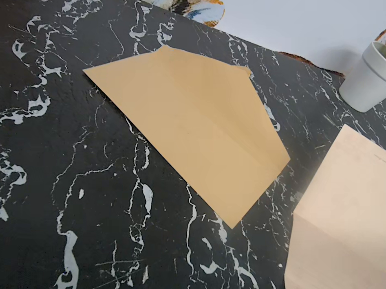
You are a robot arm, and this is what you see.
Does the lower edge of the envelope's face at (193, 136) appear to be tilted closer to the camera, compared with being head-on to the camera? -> Yes.
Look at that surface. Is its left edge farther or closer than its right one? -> Closer.
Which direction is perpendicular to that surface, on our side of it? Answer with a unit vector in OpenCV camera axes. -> (0.37, -0.63, -0.68)
